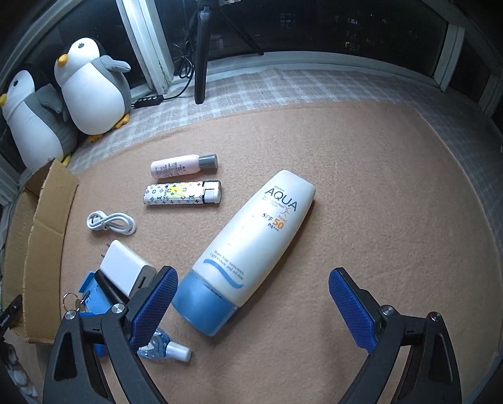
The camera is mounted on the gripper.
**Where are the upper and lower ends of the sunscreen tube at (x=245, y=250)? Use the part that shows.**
(x=300, y=176) and (x=189, y=322)

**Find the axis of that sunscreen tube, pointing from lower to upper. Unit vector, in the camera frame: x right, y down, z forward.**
[0.58, -0.70, 0.41]

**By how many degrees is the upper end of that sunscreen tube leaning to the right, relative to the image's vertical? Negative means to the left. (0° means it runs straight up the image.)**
37

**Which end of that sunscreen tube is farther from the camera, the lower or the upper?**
the upper end

